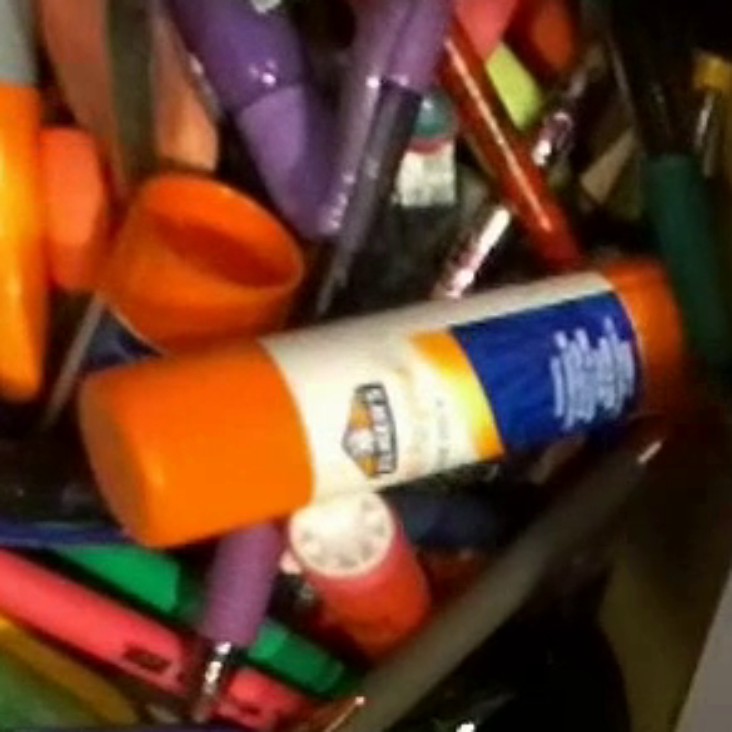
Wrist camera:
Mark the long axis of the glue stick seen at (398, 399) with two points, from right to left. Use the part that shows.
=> (680, 324) and (96, 479)
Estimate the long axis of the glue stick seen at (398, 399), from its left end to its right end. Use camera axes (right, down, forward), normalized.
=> (0.90, -0.27, 0.36)
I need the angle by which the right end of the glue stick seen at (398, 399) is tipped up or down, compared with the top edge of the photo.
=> 15° up
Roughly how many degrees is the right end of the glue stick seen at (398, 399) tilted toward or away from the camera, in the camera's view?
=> 22° away
